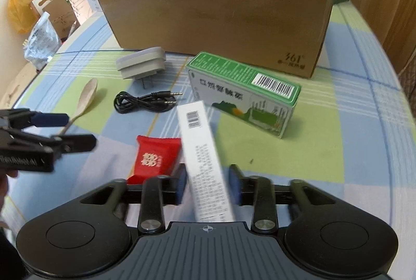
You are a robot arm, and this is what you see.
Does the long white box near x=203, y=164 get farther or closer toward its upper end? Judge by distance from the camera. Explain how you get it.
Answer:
Ends: upper x=190, y=102; lower x=217, y=225
Axis, lower to upper (right, down, forward): [-0.21, -0.85, 0.48]
Result: Farther.
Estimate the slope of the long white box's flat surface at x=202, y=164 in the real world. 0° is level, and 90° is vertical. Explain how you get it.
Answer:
Normal (right, down, forward): [-0.12, -0.46, -0.88]
Up: [-0.11, -0.45, -0.89]
Result: 1 degree.
